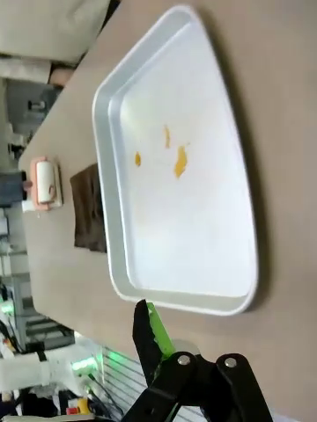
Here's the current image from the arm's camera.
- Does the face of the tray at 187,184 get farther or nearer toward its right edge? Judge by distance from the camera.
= Nearer.
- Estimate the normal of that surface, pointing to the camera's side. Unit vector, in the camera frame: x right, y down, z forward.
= [-0.80, 0.05, -0.60]
